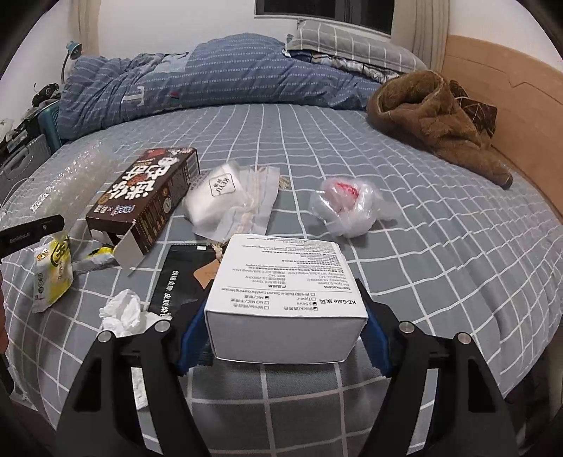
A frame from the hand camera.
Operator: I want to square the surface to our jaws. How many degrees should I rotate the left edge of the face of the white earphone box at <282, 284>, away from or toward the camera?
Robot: turn it 5 deg away from the camera
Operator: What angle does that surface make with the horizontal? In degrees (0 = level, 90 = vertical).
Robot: 15 deg
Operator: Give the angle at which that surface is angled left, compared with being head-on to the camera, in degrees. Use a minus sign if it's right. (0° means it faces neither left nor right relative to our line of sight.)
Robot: -6
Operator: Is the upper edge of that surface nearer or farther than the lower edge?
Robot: farther
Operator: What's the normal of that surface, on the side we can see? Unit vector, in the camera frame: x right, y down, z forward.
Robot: x=0.07, y=-0.87, z=-0.48
